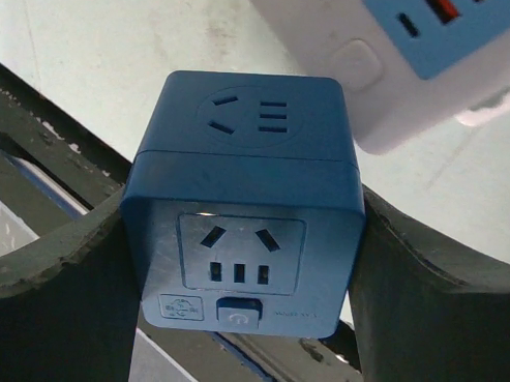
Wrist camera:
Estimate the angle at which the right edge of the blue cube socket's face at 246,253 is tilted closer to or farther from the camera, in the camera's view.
closer to the camera by 4 deg
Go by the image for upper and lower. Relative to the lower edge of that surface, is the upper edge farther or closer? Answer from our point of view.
closer
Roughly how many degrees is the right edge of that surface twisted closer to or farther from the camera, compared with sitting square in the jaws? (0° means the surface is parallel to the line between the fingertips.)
closer to the camera by 3 deg
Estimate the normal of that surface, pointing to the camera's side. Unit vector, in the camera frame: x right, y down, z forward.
x=-0.04, y=0.66, z=-0.75
